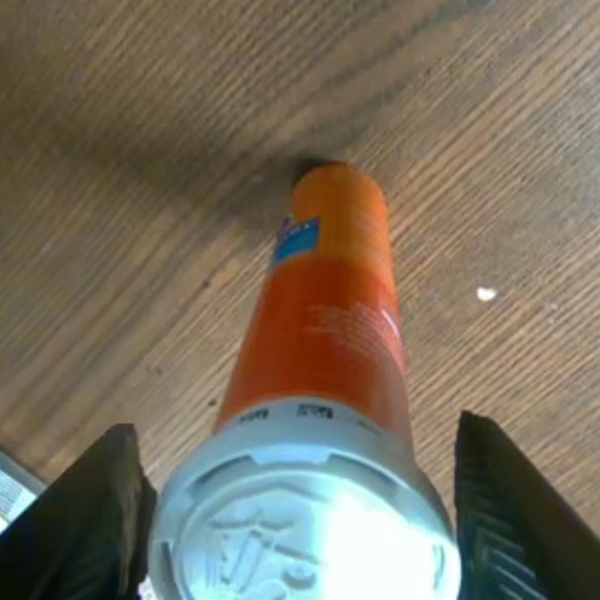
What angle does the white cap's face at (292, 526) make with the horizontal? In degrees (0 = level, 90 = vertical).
5 degrees
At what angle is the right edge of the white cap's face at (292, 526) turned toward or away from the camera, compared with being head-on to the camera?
Toward by 9 degrees
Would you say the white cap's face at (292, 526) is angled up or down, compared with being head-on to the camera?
Down
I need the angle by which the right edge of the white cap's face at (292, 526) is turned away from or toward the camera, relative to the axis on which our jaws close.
Toward by 8 degrees
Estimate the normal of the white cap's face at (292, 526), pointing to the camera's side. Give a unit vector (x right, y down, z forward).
(-0.11, 0.34, -0.94)
